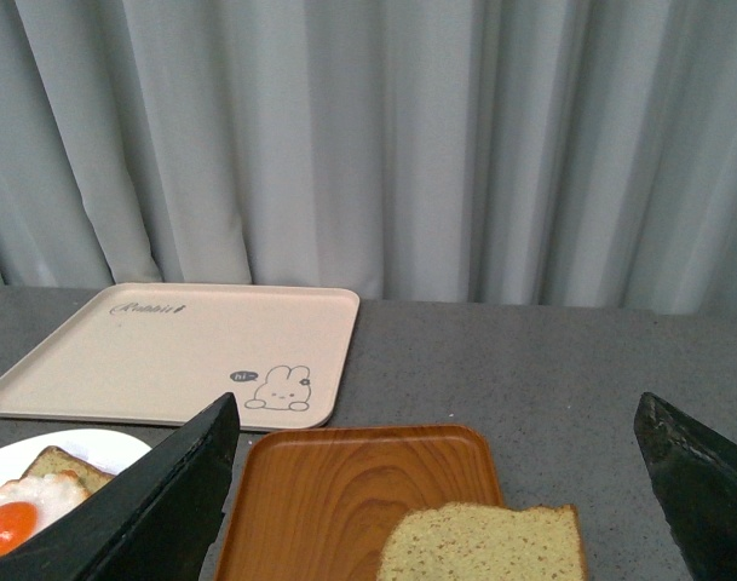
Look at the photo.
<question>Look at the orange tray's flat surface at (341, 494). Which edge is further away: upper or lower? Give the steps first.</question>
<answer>Normal (right, down, forward): x=-0.03, y=-0.86, z=-0.51
Result: the upper edge</answer>
